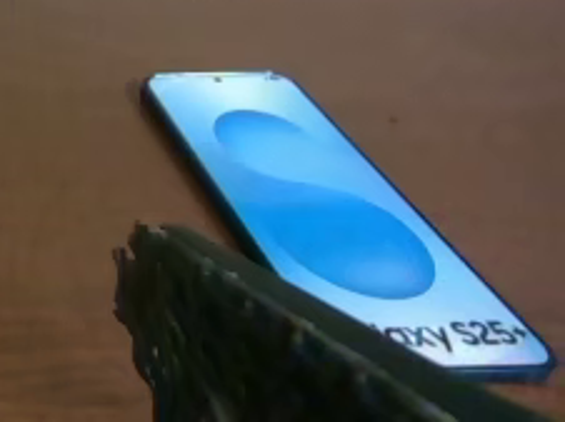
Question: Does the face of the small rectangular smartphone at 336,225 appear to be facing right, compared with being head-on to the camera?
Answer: Yes

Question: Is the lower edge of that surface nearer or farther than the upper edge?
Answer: Nearer

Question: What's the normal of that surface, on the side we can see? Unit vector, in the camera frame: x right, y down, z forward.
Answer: x=0.33, y=-0.71, z=-0.62

